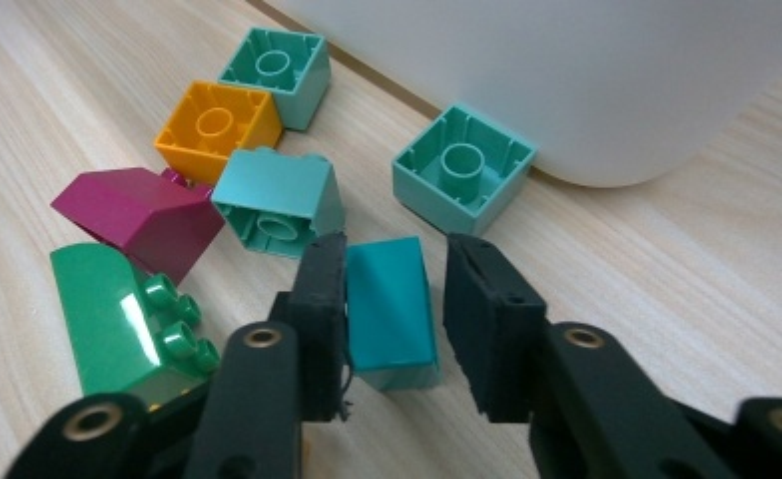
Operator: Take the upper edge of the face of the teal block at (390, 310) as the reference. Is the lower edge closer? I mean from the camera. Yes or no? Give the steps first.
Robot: Normal (right, down, forward): [-0.09, -0.50, -0.86]
Result: yes
